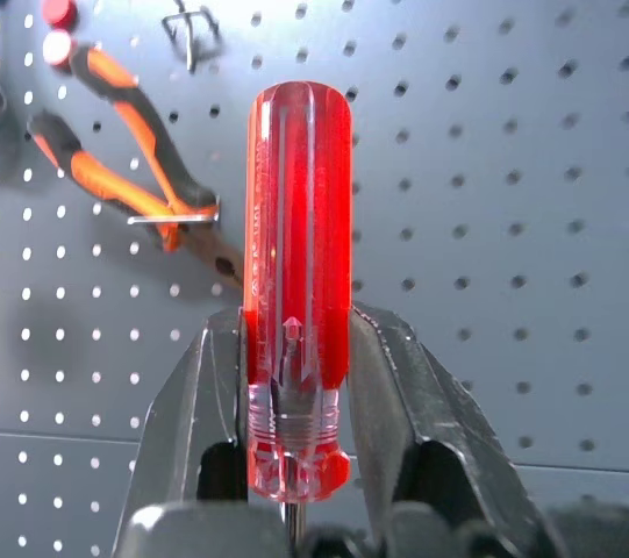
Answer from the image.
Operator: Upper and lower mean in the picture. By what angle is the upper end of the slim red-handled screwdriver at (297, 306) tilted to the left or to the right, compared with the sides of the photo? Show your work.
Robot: Ends: upper (299, 81); lower (294, 542)
Result: 1° right
